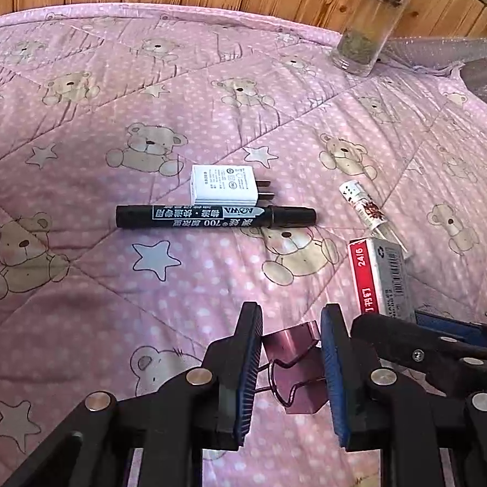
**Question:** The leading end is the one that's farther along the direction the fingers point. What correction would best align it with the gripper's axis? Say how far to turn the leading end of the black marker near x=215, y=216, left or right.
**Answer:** Turn it 69° left.

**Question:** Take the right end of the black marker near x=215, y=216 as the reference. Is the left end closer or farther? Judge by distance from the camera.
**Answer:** Closer.

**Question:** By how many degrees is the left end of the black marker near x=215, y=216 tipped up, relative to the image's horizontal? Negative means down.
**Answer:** 0

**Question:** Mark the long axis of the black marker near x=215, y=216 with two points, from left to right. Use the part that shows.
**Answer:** x=116, y=216 and x=316, y=217

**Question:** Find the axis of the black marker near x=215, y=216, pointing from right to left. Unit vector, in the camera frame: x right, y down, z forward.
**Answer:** x=-0.97, y=0.02, z=-0.25

